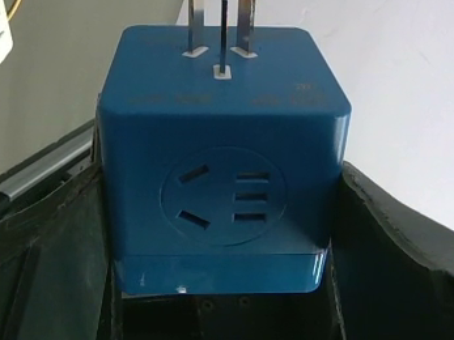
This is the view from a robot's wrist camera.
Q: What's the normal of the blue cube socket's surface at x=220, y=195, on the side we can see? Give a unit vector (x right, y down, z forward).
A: (0.05, 0.57, -0.82)
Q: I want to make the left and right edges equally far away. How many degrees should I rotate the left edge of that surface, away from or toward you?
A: Turn it 3 deg away from me
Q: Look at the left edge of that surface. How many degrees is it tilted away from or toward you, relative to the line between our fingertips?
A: 3 deg toward me
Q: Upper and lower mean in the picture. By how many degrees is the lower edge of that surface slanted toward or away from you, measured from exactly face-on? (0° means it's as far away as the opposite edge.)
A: 38 deg away from me
